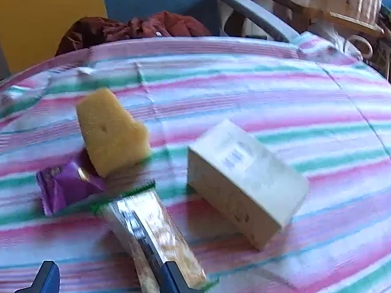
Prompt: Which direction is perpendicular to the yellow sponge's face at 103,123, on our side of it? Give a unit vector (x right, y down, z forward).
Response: (-0.04, -0.47, -0.88)

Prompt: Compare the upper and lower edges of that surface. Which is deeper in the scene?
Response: Upper.

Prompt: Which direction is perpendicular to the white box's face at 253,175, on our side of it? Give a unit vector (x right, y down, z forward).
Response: (0.05, -0.67, -0.74)

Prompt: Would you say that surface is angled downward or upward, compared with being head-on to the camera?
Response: Up.

